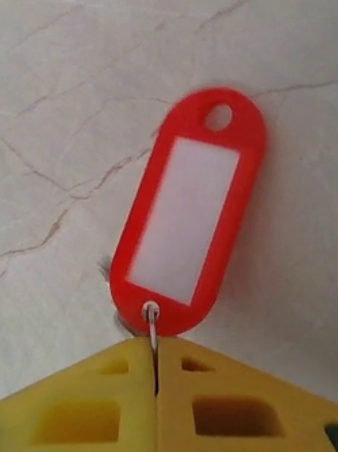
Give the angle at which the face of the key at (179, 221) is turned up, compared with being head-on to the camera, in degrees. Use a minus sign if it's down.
0
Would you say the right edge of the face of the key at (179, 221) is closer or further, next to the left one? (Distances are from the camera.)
Closer
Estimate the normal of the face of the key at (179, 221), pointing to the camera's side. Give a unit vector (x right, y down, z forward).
[-0.39, 0.01, -0.92]
